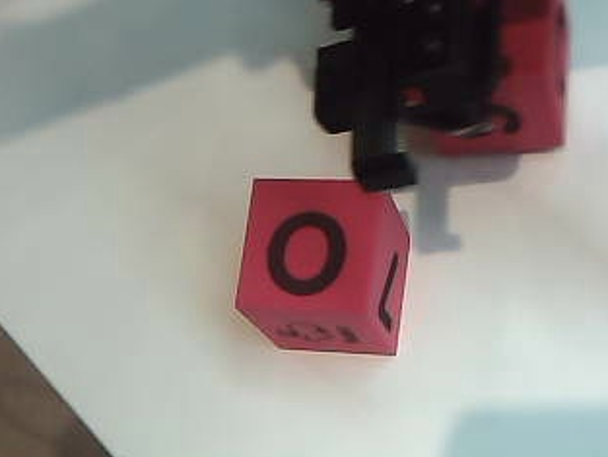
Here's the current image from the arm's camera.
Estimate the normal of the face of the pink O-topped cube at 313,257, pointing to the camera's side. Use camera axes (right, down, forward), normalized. x=-0.29, y=-0.39, z=-0.87
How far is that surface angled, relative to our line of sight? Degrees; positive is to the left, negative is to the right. 17
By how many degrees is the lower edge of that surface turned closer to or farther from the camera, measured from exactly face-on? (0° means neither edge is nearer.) 22° closer to the camera
